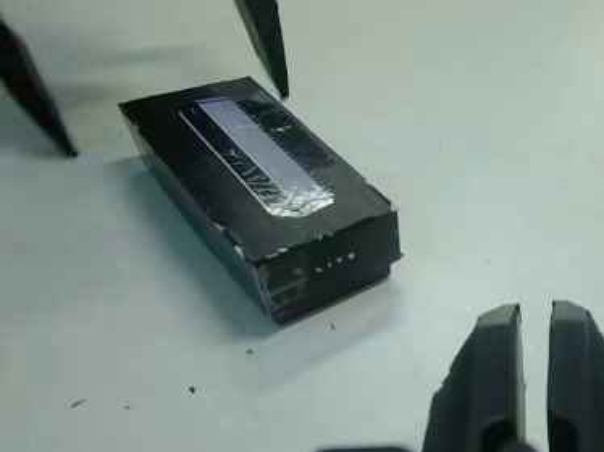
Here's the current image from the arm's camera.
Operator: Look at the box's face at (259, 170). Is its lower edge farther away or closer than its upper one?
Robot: closer
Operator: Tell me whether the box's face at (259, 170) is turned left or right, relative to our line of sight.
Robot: left
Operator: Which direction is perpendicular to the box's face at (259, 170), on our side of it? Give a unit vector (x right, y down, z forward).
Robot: [-0.17, -0.73, -0.66]
